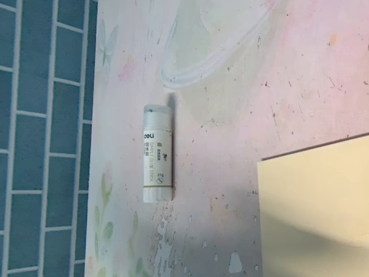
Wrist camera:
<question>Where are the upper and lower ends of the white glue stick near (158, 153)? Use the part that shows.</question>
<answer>(158, 104) and (158, 202)</answer>
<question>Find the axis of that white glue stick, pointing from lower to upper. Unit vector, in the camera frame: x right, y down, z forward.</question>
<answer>x=0.02, y=-0.99, z=0.16</answer>
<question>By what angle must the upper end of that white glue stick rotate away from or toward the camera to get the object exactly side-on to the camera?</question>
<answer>turn it 7 degrees toward the camera</answer>
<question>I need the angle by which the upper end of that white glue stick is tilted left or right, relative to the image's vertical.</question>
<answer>0 degrees</answer>
